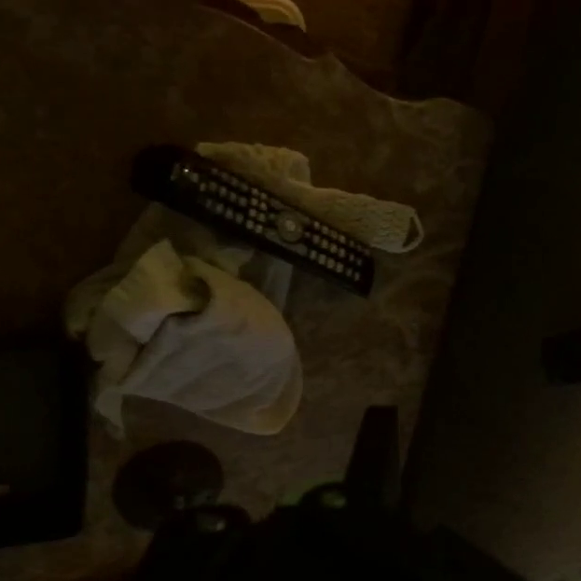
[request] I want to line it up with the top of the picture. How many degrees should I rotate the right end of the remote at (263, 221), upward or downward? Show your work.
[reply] Ends: right (376, 277); left (136, 157)
Result: Turn it upward by 27°.
